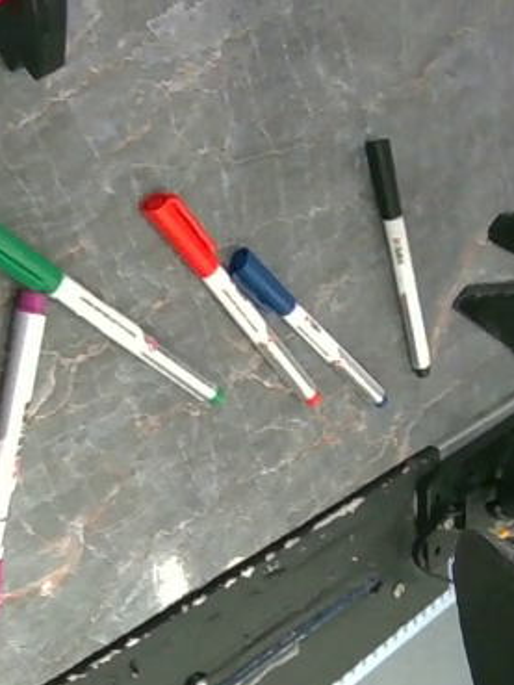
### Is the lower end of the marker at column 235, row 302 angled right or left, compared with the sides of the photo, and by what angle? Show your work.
Ends: lower column 314, row 406; upper column 152, row 193
Result: 37° right

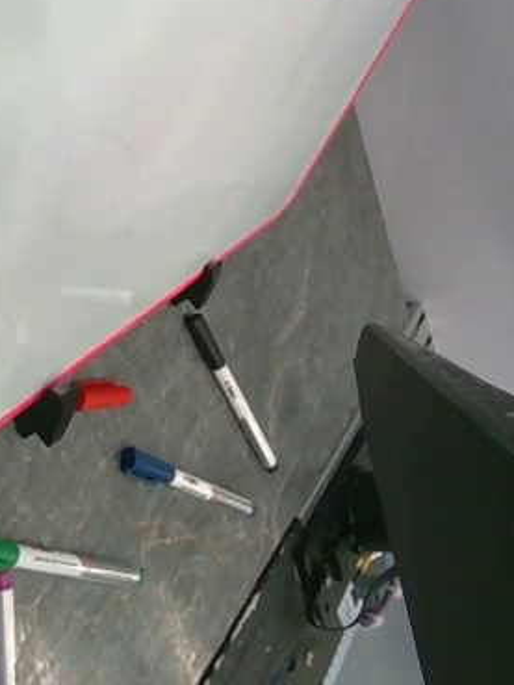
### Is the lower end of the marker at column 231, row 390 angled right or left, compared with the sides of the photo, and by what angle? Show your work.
Ends: lower column 274, row 471; upper column 189, row 314
Result: 28° right

